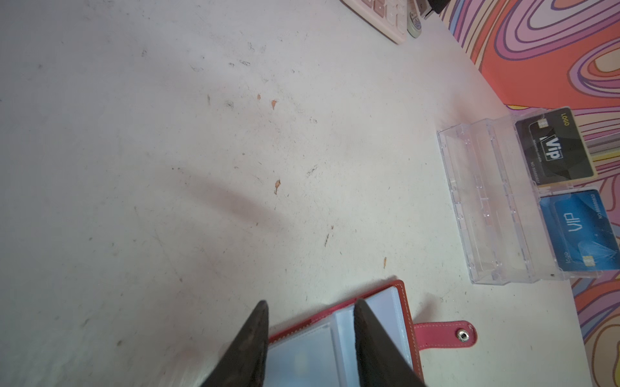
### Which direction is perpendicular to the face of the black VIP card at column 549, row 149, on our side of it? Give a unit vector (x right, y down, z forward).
(-0.56, -0.22, -0.80)

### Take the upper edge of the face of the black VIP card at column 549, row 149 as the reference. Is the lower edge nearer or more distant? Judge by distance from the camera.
nearer

